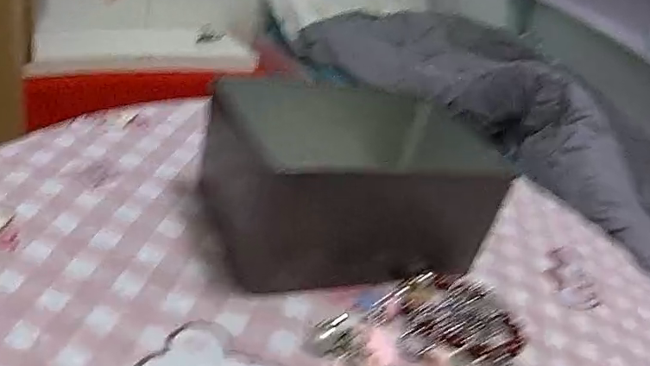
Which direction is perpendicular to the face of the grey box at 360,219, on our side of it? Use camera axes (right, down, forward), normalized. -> [0.41, 0.54, -0.73]
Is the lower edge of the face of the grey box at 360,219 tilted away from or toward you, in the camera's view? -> Away.
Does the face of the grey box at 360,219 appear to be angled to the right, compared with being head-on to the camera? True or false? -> True.
